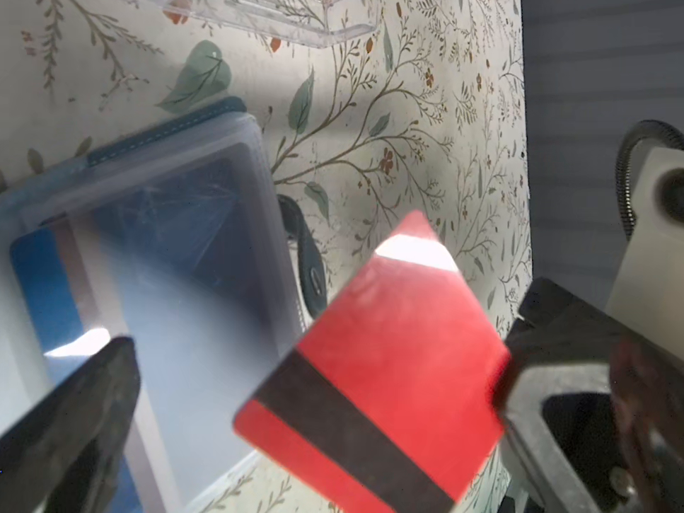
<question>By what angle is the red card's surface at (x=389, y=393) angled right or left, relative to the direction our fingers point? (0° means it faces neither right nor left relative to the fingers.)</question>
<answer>33° right</answer>
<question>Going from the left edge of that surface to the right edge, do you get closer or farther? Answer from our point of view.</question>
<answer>farther</answer>
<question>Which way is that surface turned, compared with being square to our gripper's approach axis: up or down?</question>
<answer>up</answer>
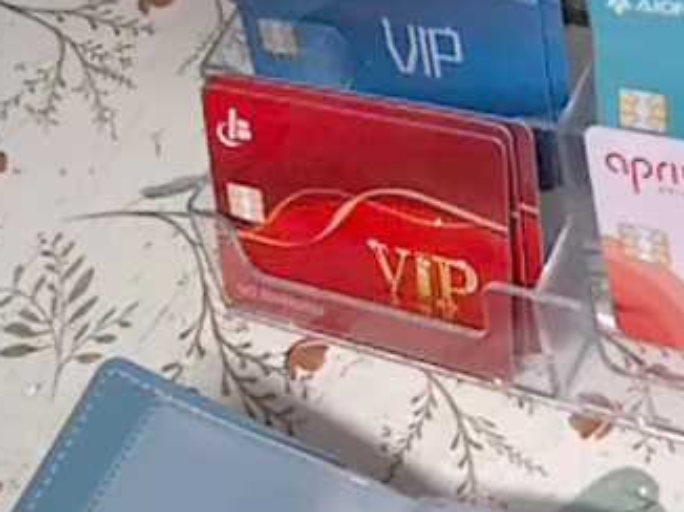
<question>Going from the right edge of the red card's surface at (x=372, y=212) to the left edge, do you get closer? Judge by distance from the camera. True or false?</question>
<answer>false</answer>
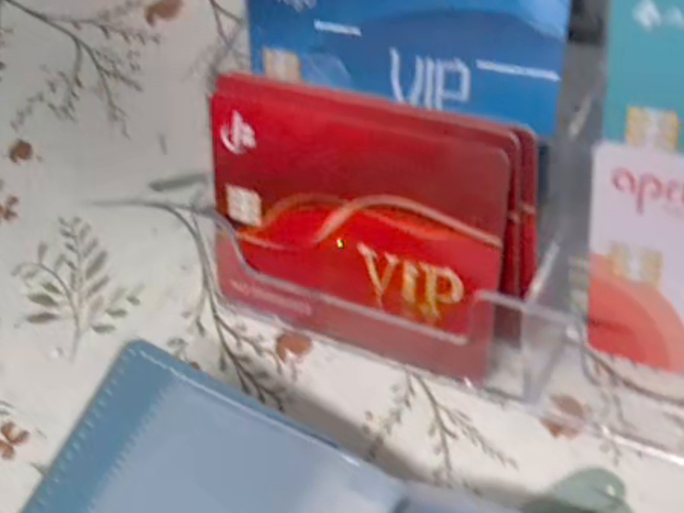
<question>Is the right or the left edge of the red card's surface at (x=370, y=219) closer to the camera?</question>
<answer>the right edge</answer>
